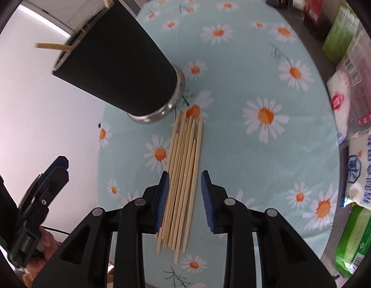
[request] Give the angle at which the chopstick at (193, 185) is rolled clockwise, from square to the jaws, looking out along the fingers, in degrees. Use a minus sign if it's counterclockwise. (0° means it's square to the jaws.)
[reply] 7
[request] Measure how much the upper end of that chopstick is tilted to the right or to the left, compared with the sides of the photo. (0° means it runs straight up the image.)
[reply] to the right by 7°
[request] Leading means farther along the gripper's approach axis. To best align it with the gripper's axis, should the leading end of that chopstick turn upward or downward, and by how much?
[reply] turn it downward by 67°
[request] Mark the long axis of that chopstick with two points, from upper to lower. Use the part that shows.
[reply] (201, 118) and (183, 252)
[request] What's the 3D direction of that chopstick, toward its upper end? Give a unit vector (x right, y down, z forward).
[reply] [0.12, -0.99, 0.12]
